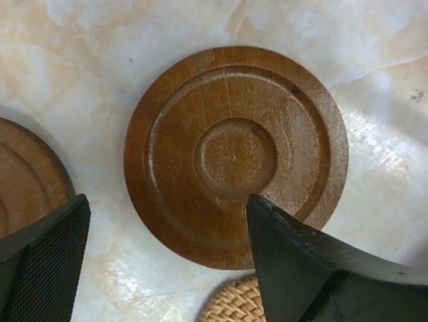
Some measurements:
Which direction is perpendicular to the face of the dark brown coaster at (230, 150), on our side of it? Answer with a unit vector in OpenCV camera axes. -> x=0.12, y=0.11, z=-0.99
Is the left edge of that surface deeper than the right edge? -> No
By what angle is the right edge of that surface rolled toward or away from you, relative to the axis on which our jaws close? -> Toward by 1°
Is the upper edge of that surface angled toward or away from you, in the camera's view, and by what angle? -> Toward by 5°
